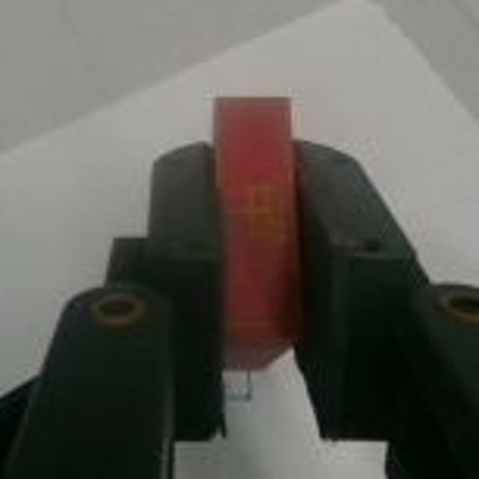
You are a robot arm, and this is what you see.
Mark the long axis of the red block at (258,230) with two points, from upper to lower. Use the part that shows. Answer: (251,97) and (264,367)
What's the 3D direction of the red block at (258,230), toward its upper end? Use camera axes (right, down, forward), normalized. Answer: x=-0.03, y=-0.94, z=0.35
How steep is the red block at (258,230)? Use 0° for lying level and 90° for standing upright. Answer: 1 degree
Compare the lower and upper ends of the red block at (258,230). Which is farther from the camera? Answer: the upper end
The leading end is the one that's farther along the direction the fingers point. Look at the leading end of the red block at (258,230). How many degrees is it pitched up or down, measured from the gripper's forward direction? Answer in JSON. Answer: {"direction": "up", "degrees": 45}
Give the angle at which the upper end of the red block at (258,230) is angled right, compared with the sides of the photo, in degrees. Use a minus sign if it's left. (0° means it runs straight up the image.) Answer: -3
